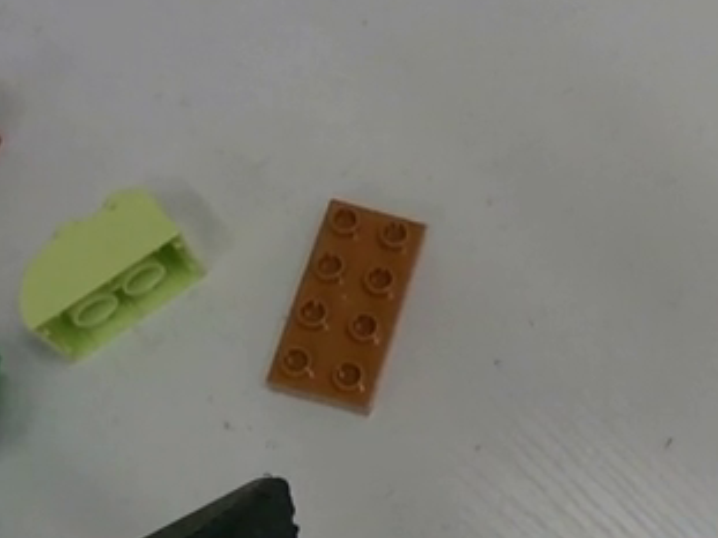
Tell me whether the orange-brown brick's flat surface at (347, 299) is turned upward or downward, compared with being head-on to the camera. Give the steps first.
Normal (right, down, forward): x=-0.10, y=-0.39, z=-0.92
Result: up
